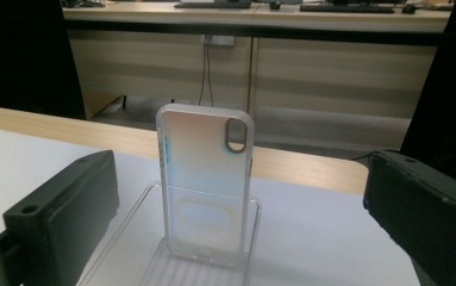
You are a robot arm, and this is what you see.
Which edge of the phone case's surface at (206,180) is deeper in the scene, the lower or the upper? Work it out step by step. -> Normal (right, down, forward): [-0.16, 0.49, -0.86]
Result: Lower.
